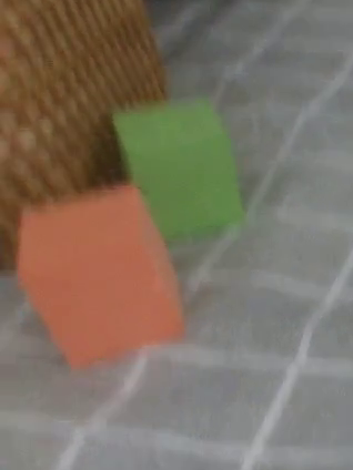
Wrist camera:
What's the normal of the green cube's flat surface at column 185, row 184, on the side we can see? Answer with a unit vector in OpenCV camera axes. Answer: [0.16, 0.45, -0.88]
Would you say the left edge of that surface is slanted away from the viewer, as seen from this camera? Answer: no
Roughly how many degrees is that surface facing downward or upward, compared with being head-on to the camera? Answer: 25° down
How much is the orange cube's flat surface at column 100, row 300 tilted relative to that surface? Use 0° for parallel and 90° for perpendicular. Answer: 6°
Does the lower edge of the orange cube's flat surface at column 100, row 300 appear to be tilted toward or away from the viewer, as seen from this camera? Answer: away
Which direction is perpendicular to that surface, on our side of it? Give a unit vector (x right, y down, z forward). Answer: [0.24, 0.50, -0.83]
